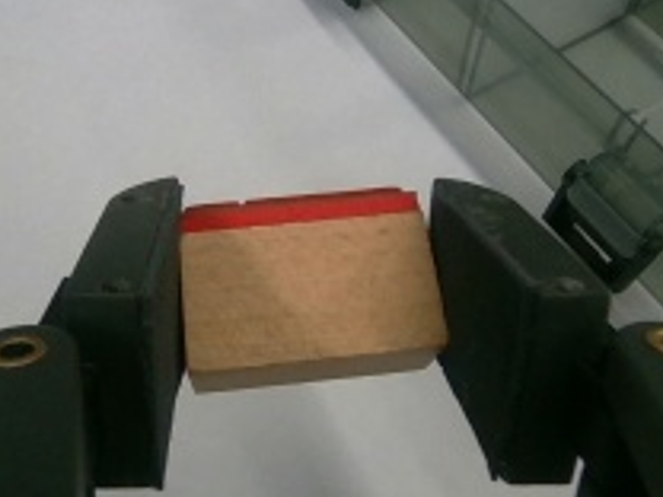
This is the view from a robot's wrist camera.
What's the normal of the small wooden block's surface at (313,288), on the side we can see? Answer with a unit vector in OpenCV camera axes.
(0.09, -0.33, -0.94)
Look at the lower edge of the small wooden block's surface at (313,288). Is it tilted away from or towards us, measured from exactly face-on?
Towards.
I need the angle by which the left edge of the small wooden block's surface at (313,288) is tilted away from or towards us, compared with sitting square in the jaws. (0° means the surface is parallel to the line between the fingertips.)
1° away.
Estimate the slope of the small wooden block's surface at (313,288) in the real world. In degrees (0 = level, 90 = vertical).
9°.
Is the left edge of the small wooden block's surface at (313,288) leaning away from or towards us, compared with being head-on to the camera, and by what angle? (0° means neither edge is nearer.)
4° towards.
